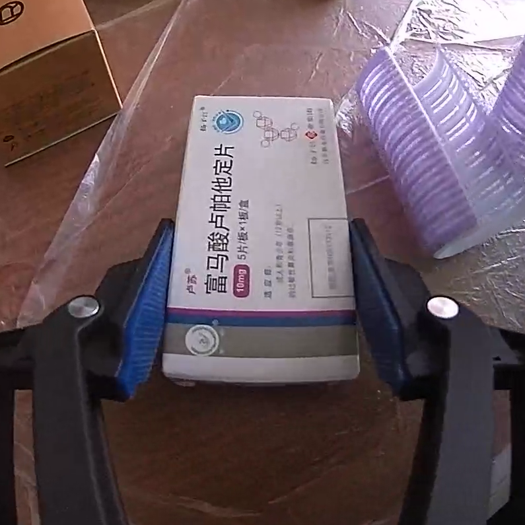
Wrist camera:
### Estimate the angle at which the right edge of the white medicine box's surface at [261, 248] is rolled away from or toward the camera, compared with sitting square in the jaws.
Away by 1 deg.

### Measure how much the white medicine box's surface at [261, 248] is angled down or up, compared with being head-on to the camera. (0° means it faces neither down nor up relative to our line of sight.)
Up by 21 deg.

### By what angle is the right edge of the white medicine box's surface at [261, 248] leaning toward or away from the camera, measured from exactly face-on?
Away by 2 deg.

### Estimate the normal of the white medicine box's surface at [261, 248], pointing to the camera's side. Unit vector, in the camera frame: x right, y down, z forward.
[0.04, -0.32, -0.95]

